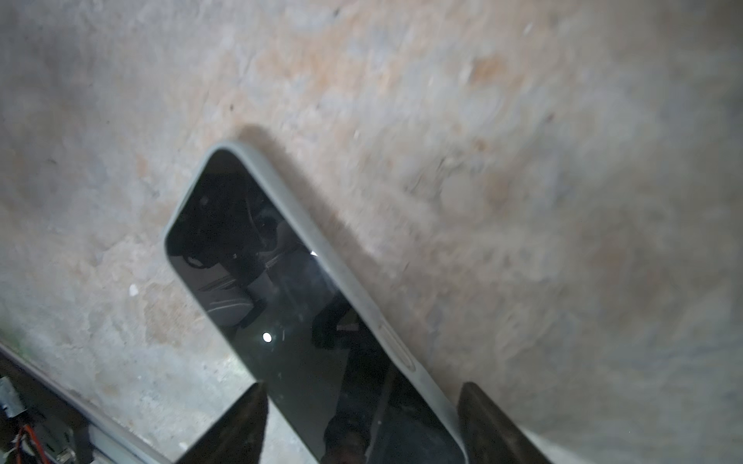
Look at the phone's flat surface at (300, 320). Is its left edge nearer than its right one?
No
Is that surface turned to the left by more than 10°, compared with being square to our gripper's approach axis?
Yes
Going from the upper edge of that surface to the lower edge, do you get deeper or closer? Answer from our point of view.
Deeper
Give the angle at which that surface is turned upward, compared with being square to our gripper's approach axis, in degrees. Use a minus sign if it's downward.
9
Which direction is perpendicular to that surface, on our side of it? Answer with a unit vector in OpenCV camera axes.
(-0.29, 0.23, -0.93)
